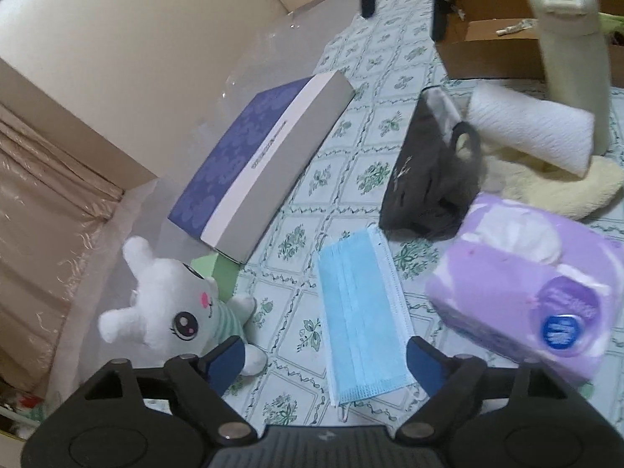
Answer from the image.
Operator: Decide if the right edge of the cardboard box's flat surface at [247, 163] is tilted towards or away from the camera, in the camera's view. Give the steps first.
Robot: Normal (right, down, forward): (-0.58, -0.49, -0.65)
Result: towards
